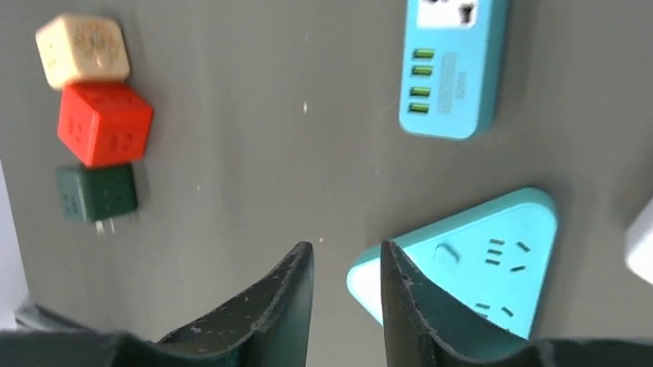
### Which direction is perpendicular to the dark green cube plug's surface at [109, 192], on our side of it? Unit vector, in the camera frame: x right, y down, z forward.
(0.81, 0.05, -0.58)

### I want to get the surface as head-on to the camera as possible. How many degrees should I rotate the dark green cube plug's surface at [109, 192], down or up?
turn it 4° up

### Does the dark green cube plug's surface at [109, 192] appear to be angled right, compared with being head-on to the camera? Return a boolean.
true

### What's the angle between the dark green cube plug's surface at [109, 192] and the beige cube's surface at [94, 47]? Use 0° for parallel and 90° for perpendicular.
10°

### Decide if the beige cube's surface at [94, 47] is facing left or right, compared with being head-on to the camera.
right

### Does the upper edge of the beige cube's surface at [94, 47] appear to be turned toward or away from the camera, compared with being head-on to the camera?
away from the camera

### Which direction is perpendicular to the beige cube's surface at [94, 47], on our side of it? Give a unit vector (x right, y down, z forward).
(0.77, -0.12, -0.62)

